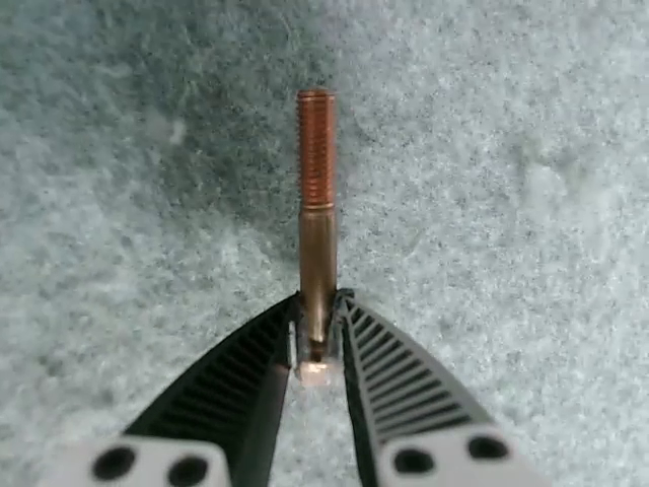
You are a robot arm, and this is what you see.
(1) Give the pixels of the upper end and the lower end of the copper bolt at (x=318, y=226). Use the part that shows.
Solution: (x=317, y=89) and (x=319, y=360)
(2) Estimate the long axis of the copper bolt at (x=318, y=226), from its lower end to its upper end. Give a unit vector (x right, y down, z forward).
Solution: x=-0.01, y=-0.98, z=-0.20
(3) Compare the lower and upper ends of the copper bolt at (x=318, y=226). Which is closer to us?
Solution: the upper end
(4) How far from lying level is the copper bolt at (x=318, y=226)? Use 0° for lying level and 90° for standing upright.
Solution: 6°
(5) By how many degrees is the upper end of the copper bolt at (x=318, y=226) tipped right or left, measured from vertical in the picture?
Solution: left by 1°
